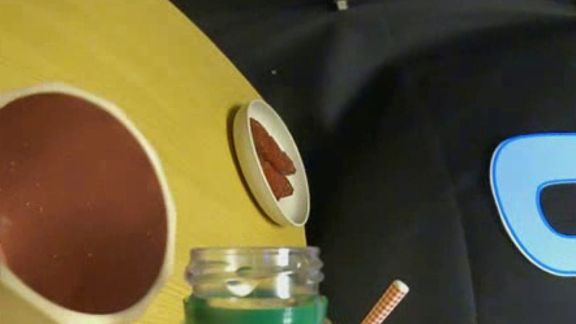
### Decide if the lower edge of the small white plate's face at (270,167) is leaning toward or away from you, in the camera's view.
Toward

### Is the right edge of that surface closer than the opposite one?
No

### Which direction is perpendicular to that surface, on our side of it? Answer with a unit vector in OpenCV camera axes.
(0.90, -0.31, -0.31)

